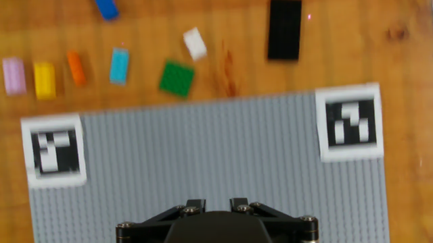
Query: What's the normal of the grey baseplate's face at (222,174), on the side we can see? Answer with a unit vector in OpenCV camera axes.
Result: [-0.05, 0.02, -1.00]
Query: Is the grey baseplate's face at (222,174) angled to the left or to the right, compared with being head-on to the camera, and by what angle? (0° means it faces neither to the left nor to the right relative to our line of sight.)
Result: 2° to the left
